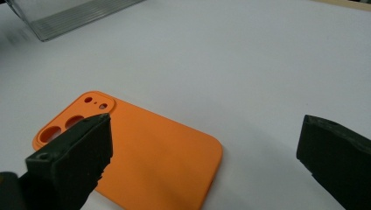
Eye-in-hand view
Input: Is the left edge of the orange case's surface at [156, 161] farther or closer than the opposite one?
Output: farther
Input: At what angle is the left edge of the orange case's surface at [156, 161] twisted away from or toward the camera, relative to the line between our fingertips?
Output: away by 5°
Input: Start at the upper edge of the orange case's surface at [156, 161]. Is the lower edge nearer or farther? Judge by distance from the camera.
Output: nearer
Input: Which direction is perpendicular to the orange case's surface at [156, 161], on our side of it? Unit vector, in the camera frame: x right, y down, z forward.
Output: [-0.08, -0.66, -0.75]
